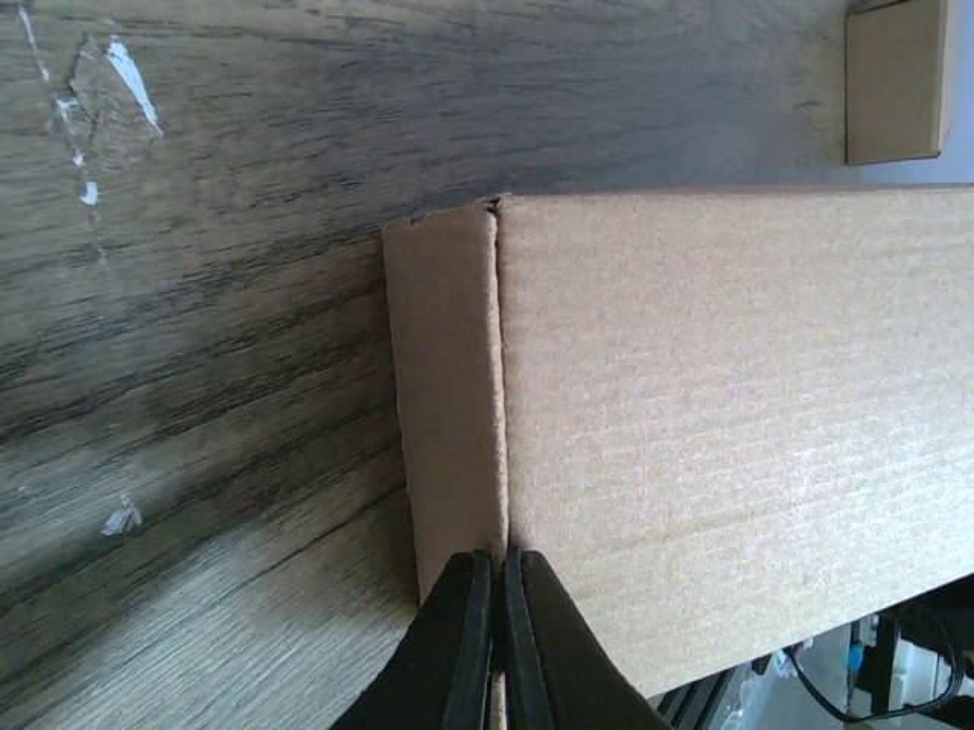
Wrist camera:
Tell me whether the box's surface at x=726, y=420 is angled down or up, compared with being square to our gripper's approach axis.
Up.
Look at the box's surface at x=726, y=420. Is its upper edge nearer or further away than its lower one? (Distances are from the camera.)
Nearer.
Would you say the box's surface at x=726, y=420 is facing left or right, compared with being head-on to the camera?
Right.
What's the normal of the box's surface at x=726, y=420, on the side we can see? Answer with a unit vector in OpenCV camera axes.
[0.43, 0.14, -0.89]
